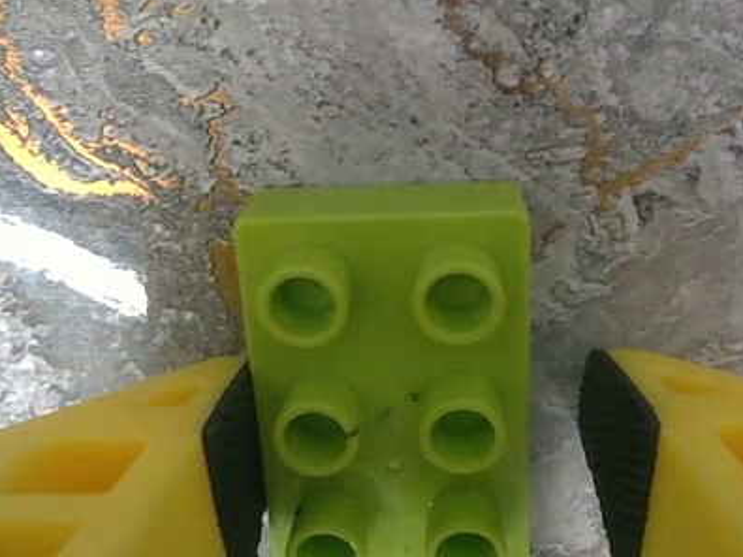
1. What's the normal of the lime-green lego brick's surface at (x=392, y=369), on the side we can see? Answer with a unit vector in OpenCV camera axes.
(-0.06, 0.46, -0.89)
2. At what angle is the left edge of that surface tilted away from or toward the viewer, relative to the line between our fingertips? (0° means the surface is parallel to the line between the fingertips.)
0°
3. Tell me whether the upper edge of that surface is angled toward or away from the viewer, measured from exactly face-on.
toward
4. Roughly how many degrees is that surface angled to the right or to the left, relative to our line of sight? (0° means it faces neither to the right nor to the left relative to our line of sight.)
2° left
